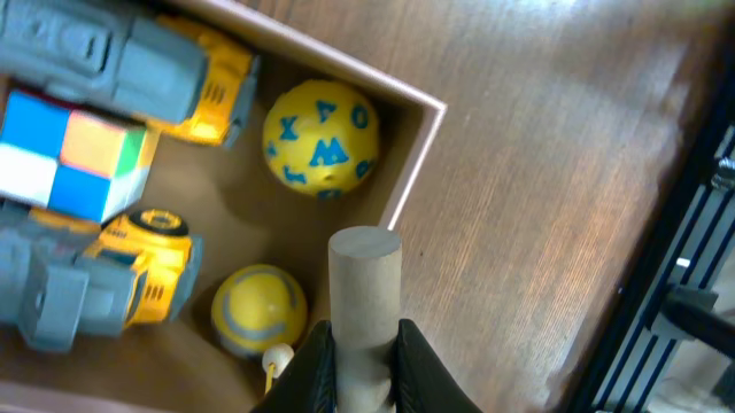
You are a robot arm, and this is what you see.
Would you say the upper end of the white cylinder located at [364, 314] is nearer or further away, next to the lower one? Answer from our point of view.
Nearer
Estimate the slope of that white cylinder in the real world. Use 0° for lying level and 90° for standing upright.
2°
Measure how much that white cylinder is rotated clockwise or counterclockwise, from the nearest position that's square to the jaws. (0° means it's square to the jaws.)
Clockwise by 1°
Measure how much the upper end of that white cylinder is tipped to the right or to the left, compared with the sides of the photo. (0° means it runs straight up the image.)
To the right by 2°
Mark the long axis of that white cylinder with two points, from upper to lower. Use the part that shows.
[366, 227] and [361, 412]
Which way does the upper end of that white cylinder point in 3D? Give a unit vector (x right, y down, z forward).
[0.03, -0.96, -0.29]
